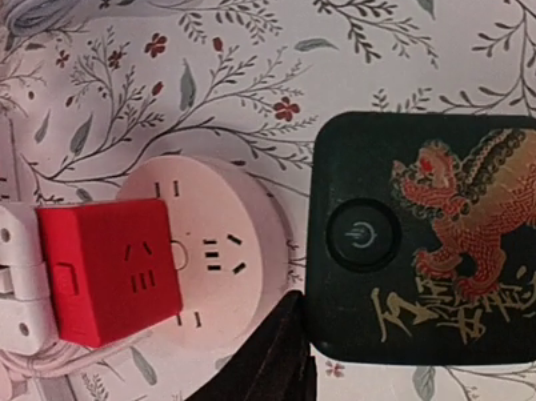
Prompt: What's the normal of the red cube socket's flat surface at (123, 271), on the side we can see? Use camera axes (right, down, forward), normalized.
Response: (0.88, -0.10, -0.46)

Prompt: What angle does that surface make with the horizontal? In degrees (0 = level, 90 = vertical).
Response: 85°.

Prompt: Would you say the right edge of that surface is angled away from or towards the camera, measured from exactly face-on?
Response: Away from the camera.

